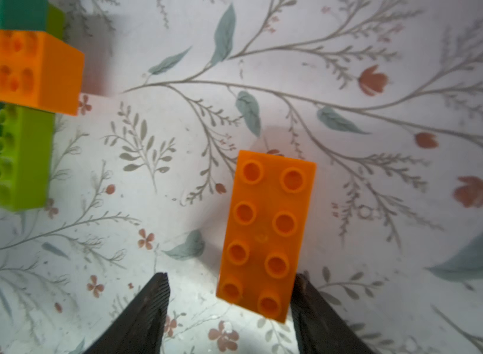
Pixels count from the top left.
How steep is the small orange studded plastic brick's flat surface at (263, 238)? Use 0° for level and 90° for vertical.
2 degrees
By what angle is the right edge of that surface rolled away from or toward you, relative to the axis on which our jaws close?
14 degrees toward me
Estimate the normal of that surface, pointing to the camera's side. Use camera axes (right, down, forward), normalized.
[-0.19, 0.07, -0.98]
